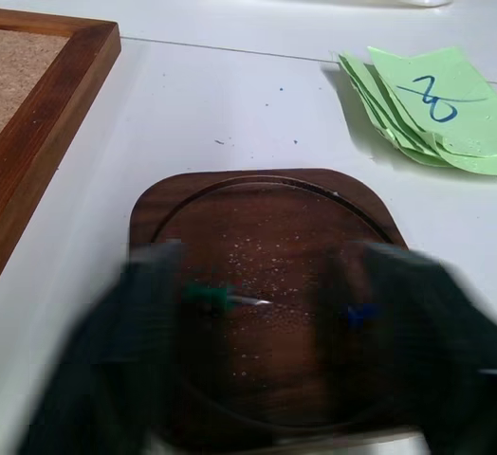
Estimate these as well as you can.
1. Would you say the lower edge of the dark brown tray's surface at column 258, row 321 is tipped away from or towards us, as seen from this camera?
Towards
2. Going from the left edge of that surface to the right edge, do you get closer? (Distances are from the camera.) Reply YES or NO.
NO
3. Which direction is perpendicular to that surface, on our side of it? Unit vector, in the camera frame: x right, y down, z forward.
(0.21, -0.58, -0.78)
